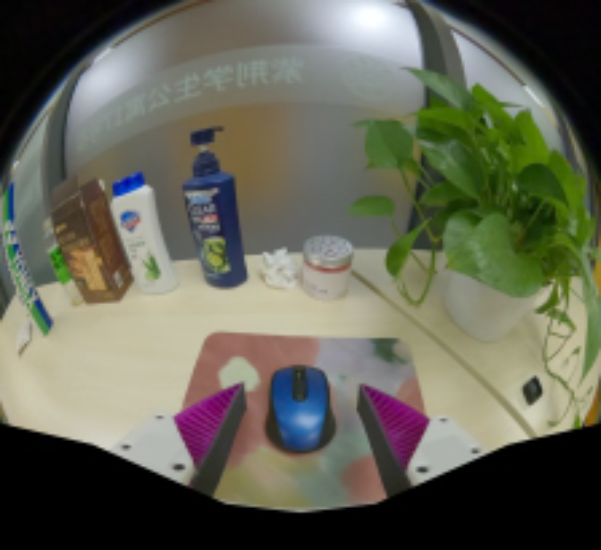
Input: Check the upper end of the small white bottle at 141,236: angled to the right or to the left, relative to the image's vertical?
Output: to the left
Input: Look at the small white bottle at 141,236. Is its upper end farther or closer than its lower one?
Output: closer
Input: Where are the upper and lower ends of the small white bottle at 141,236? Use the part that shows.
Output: 127,177 and 162,295
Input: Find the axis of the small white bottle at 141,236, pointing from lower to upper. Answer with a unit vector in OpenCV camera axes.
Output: x=0.00, y=-0.82, z=-0.57
